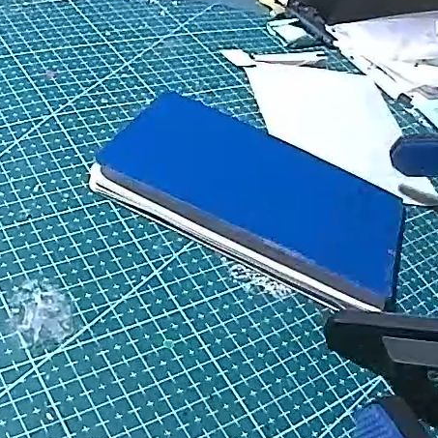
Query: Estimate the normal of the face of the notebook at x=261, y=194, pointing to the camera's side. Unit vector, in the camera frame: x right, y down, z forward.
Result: (0.27, -0.70, -0.66)
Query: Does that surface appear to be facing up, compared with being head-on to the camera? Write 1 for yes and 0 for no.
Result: 1
